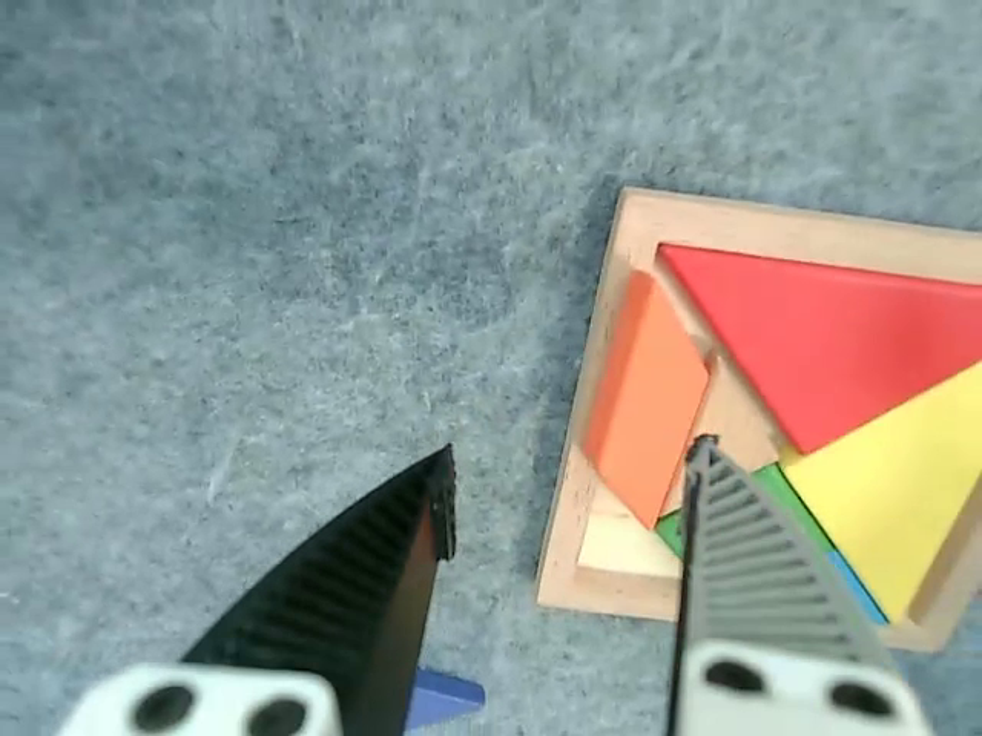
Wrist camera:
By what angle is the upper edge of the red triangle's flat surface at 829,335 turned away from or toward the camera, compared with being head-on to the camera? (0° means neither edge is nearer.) 26 degrees toward.
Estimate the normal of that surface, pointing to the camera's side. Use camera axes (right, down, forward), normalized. [-0.04, 0.44, -0.90]
